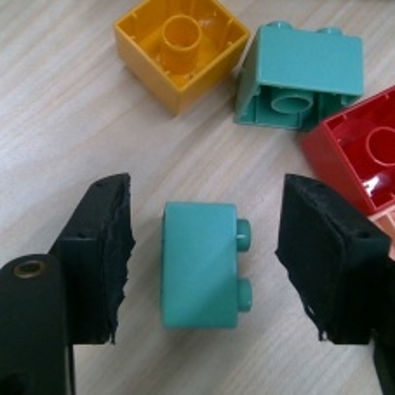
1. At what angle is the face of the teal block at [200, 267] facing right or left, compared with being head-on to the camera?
Right by 6°.
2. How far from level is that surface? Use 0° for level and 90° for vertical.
1°.
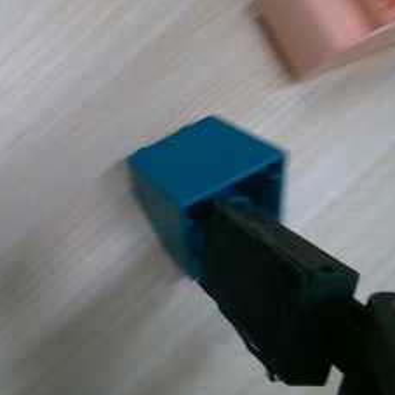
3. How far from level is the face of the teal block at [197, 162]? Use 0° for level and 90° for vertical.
42°.
